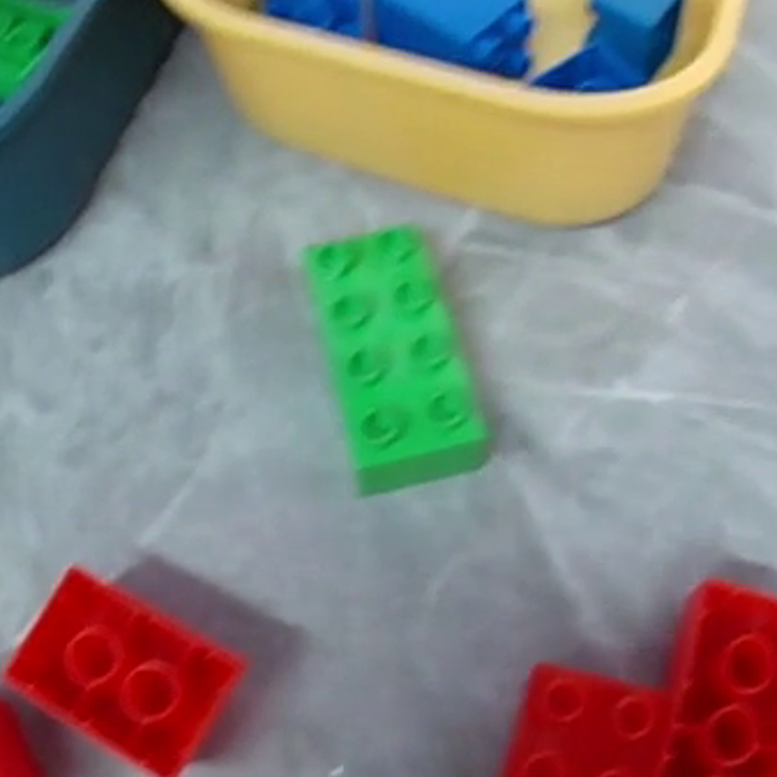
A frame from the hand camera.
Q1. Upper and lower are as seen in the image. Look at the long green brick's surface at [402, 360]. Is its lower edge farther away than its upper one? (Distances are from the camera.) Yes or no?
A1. No.

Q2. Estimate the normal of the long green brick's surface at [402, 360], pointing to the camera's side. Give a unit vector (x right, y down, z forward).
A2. [-0.06, -0.44, -0.90]

